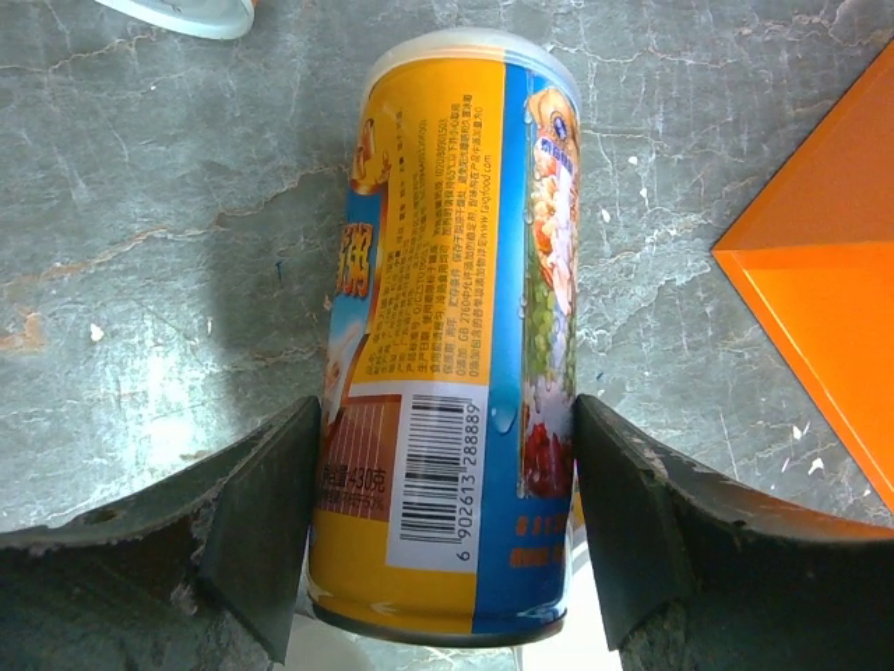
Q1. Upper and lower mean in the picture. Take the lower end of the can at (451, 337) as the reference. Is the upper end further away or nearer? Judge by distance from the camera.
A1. Further away.

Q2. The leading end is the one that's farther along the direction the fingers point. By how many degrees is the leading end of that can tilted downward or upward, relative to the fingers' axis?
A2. 27° up.

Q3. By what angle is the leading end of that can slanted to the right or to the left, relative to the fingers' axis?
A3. 3° right.

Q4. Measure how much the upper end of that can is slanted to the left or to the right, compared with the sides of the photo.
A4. 3° right.

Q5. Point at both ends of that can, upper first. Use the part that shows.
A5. (465, 29) and (436, 645)

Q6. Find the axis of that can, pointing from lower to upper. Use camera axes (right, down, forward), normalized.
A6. [0.05, -0.98, 0.21]

